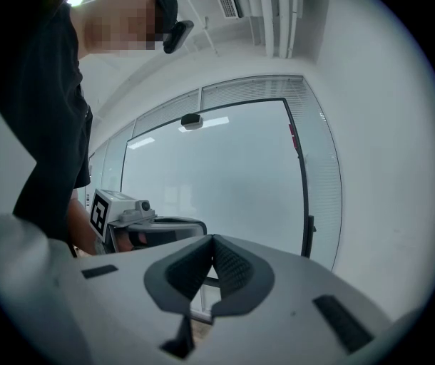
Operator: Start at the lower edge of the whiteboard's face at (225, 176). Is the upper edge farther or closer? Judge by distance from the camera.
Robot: Farther
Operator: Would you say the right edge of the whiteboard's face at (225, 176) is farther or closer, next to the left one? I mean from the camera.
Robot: Closer
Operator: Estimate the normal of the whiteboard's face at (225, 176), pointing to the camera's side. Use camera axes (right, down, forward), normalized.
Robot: x=-0.28, y=-0.10, z=-0.96
